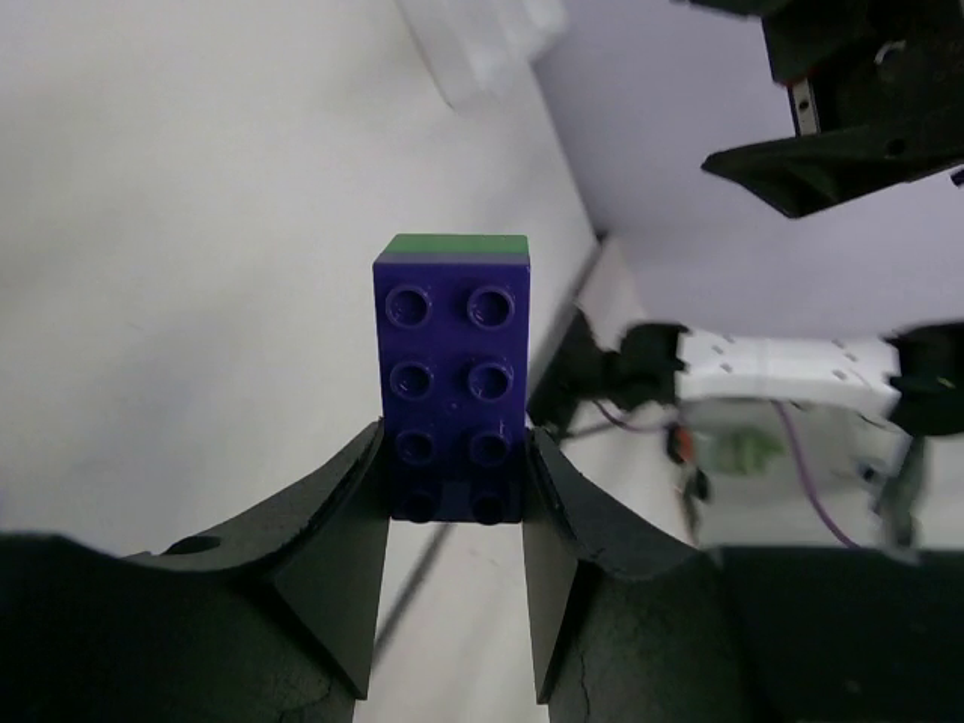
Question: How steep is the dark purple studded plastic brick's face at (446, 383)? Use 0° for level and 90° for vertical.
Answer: 61°

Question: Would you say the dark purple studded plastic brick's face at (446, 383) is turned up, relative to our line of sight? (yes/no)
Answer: no

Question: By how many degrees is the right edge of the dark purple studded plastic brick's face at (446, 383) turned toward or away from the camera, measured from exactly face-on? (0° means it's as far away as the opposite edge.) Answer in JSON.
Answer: {"direction": "toward", "degrees": 5}

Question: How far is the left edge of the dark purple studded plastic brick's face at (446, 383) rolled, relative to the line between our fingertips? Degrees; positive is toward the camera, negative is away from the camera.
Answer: -1

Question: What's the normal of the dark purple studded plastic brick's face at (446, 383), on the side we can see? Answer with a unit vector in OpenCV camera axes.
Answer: (-0.02, 0.36, -0.93)

